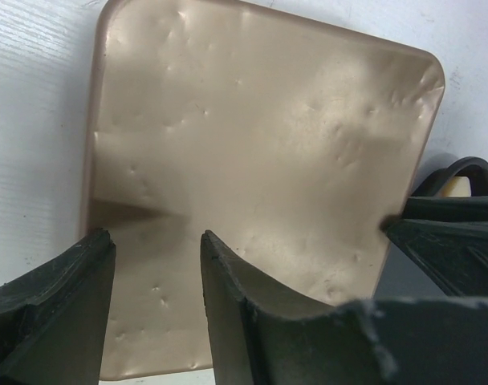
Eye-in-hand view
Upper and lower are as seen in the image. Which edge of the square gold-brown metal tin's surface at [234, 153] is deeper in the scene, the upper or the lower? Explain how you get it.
Normal (right, down, forward): (0.50, 0.26, -0.82)
Result: the lower edge

